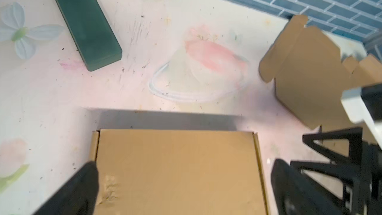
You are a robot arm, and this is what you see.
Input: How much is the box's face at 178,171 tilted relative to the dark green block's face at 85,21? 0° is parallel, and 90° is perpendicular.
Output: 1 degree.
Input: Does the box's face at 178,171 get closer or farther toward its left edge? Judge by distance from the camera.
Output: Closer.
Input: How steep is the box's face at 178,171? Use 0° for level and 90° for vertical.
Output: 1 degree.
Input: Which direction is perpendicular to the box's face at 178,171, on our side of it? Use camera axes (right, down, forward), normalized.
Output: [0.37, -0.22, -0.90]
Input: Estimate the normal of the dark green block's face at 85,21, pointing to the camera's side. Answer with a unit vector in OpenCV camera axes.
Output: [0.37, -0.24, -0.90]
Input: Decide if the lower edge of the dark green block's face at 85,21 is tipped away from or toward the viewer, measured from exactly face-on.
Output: Toward.
